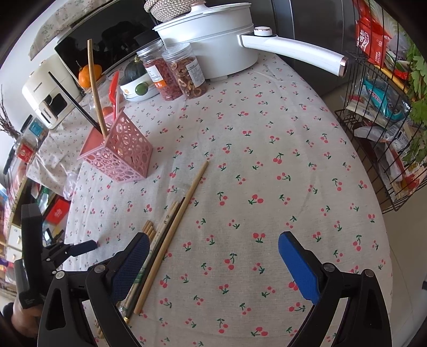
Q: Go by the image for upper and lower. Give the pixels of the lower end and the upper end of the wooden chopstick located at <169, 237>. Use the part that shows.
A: <136, 314> and <206, 160>
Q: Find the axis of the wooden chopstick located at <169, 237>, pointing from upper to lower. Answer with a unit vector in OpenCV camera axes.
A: [-0.40, 0.84, -0.38]
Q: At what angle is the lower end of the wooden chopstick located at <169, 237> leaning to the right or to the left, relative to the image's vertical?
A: to the left by 25 degrees
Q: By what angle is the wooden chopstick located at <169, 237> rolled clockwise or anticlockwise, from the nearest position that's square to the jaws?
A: clockwise by 27 degrees
